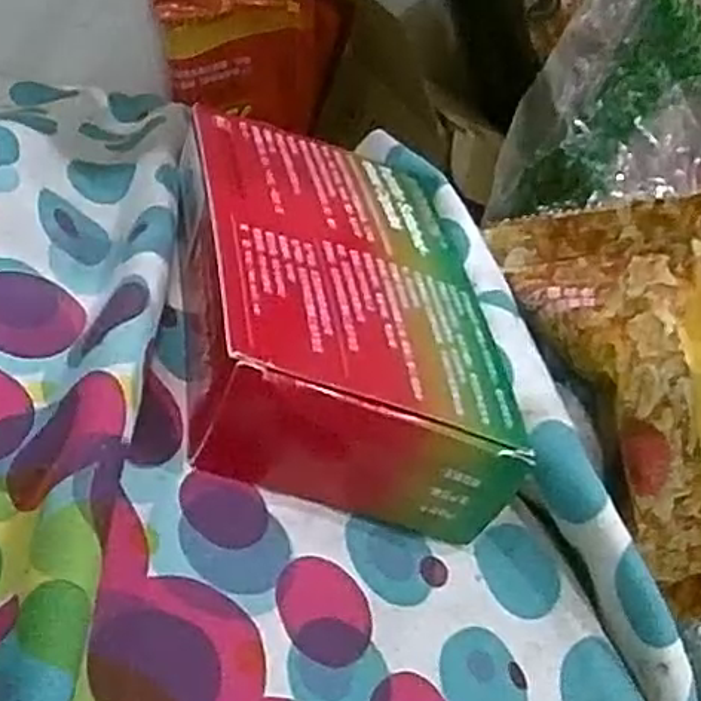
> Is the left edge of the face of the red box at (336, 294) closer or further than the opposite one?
Closer.
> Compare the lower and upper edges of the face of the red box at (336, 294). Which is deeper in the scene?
Upper.
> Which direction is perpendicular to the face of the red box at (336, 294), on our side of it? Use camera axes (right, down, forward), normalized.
(0.42, -0.73, -0.54)
